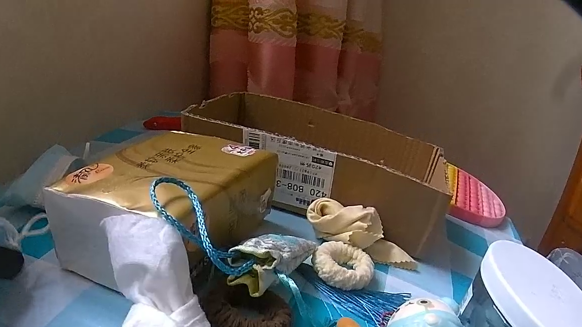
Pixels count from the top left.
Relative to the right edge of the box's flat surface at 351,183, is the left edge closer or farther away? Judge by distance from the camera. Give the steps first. Normal (right, down, forward): (-0.28, 0.30, -0.91)
Result: Farther away.
